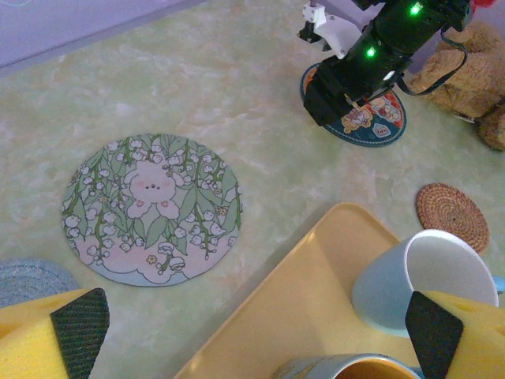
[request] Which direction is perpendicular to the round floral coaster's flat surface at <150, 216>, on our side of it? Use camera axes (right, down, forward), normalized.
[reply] x=0.24, y=-0.49, z=-0.84
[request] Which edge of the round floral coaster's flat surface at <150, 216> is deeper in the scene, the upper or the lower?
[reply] upper
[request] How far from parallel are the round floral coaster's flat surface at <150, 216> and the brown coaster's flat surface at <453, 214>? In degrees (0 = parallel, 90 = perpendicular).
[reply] 0°
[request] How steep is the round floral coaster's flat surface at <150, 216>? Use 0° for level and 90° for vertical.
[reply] 0°
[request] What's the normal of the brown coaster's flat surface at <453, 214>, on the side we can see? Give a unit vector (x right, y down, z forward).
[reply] x=0.24, y=-0.49, z=-0.84
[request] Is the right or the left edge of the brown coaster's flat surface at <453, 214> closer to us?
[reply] left
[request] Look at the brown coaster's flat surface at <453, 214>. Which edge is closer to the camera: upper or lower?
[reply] lower
